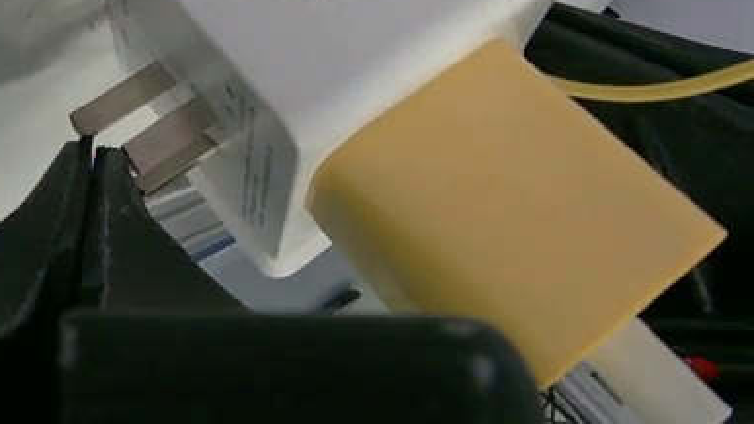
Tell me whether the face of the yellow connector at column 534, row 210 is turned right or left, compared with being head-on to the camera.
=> Right.
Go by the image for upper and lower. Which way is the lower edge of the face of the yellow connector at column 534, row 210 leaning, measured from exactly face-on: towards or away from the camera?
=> Towards.
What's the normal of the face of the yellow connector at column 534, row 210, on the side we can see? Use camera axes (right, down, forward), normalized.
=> (0.18, -0.35, -0.92)
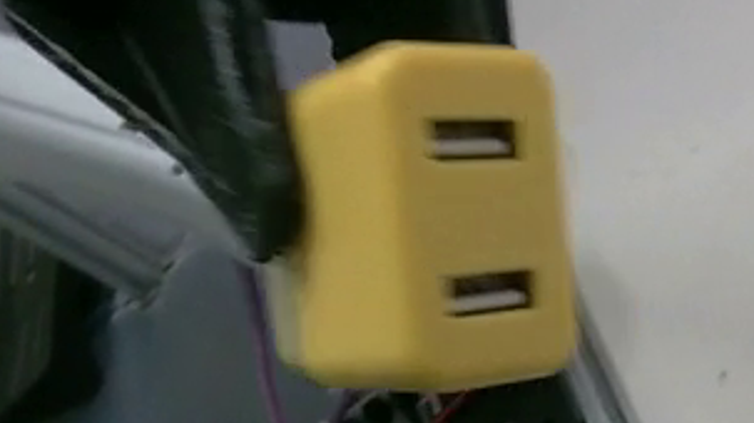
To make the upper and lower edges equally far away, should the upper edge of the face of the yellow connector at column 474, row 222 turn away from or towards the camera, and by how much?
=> Turn it towards the camera by 4 degrees.
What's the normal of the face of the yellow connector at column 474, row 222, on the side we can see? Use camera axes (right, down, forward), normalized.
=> (0.35, -0.07, -0.93)
